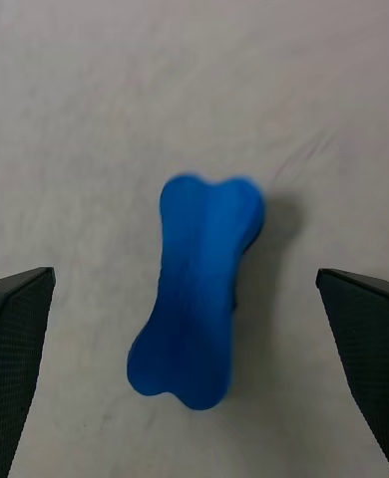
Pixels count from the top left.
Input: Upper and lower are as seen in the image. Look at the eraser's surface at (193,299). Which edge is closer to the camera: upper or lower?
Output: The lower edge.
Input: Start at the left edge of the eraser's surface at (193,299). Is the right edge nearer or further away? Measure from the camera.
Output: Nearer.
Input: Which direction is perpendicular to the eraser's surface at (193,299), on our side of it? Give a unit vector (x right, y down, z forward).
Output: (-0.32, -0.29, -0.90)
